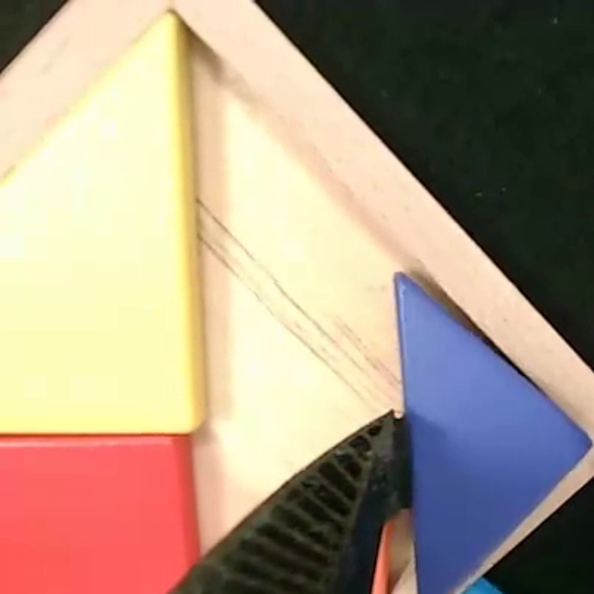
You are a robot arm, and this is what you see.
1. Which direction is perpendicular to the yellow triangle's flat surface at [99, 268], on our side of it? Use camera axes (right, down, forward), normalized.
[-0.10, 0.19, -0.98]
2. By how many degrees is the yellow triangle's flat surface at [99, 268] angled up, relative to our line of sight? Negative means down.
-9
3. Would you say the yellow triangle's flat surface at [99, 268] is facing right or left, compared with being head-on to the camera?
left
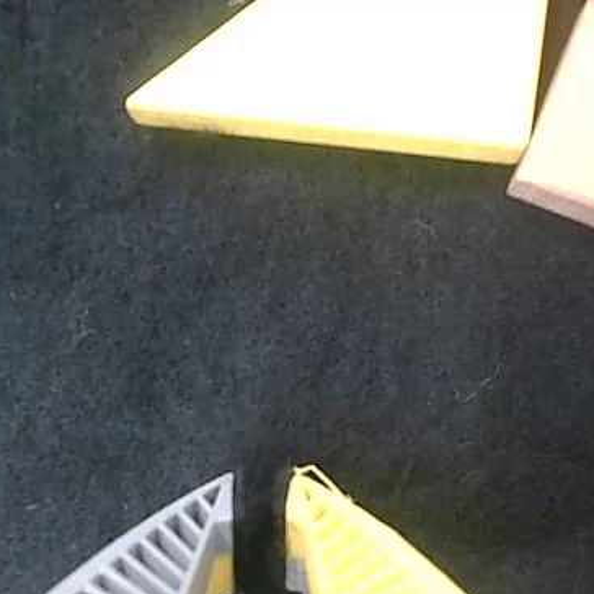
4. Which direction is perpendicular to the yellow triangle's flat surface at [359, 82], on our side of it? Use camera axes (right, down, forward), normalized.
[-0.03, -0.16, -0.99]
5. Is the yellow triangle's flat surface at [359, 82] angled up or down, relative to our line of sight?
up
